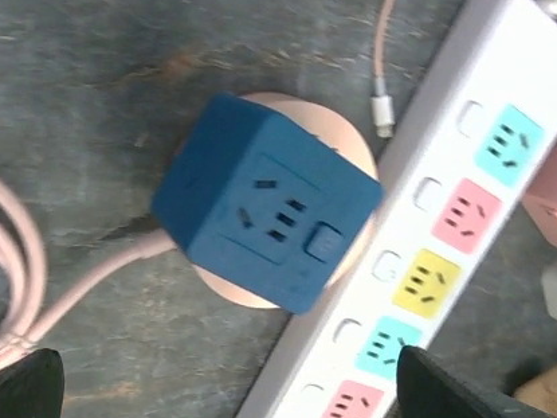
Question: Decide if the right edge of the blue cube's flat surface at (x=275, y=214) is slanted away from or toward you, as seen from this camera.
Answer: away

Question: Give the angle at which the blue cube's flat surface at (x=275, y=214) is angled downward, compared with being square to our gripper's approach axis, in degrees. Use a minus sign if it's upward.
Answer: -27

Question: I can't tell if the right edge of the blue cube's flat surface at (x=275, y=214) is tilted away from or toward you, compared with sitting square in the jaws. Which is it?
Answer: away

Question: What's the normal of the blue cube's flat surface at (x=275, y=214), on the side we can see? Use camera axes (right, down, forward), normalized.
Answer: x=0.42, y=0.26, z=-0.87

